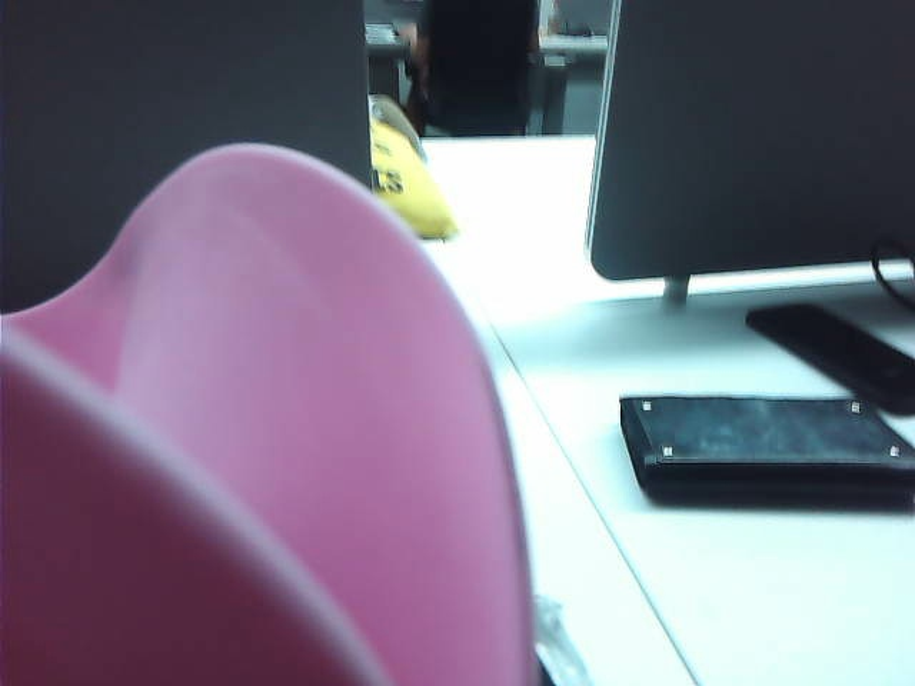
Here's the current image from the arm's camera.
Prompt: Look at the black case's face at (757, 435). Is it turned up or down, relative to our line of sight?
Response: up

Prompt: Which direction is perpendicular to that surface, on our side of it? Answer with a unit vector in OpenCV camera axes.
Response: (0.02, -0.87, -0.49)

